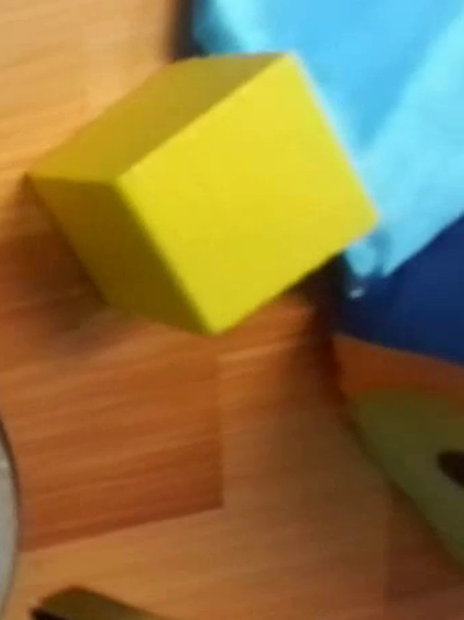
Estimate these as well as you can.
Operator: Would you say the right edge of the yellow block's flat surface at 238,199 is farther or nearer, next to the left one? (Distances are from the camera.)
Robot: Farther.
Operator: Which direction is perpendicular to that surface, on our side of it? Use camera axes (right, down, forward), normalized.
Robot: (0.52, 0.16, -0.84)
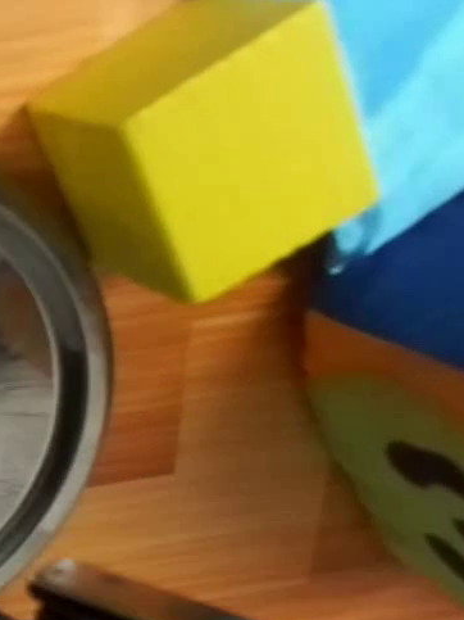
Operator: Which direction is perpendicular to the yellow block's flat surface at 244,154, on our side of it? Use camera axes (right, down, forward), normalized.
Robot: (0.52, 0.27, -0.81)
